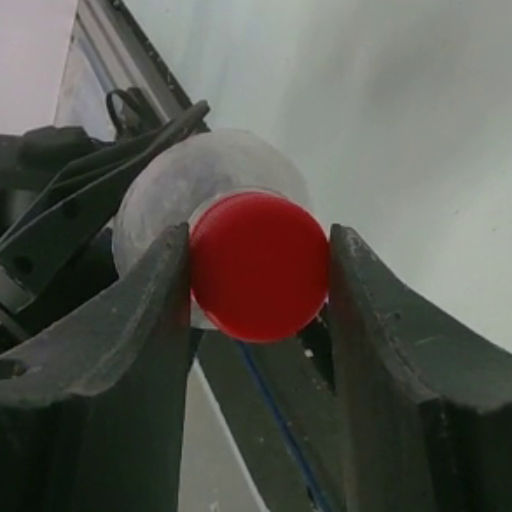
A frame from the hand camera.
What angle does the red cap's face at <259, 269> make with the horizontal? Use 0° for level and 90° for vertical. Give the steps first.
Normal (right, down, forward): [0.08, 0.22, -0.97]
Up: [-0.85, 0.07, -0.53]
Result: 62 deg

